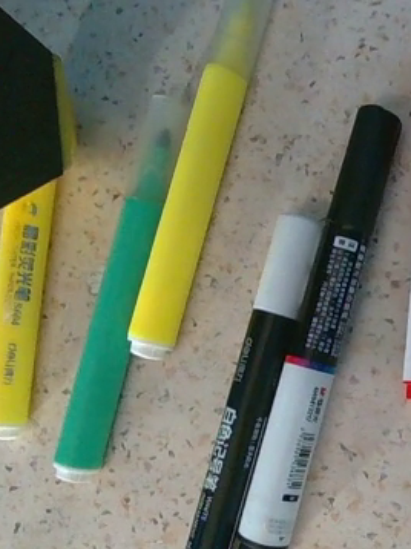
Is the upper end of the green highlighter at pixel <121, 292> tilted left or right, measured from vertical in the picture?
right
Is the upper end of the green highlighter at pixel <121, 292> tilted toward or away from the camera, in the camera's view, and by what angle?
4° away
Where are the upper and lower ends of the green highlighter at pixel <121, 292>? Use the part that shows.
<172, 101> and <71, 480>
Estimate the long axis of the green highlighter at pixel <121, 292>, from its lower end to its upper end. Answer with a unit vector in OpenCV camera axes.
x=0.26, y=-0.96, z=0.12
